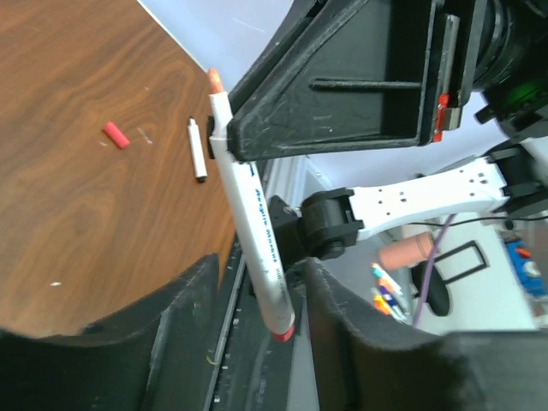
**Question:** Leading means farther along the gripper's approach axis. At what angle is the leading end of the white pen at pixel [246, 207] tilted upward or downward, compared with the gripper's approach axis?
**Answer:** up by 67 degrees

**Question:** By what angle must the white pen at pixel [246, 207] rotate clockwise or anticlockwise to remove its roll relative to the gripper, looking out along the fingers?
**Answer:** turn it clockwise by 15 degrees

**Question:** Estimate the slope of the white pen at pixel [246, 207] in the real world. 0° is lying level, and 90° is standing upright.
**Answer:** 24 degrees

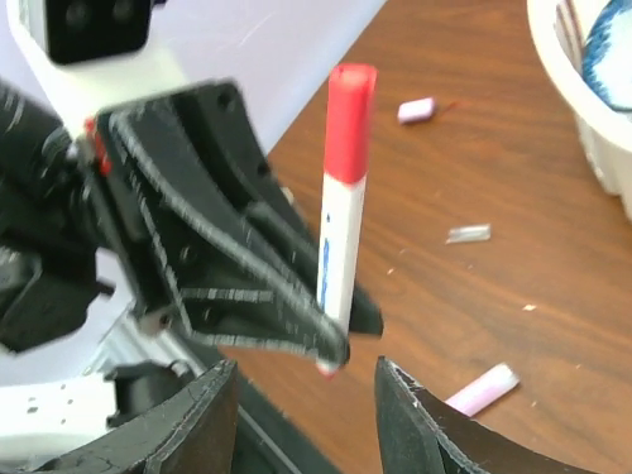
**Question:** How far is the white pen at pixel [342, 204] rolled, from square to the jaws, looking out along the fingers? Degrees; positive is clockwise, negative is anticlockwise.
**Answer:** 1

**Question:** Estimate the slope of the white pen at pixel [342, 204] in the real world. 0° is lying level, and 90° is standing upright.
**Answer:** 54 degrees

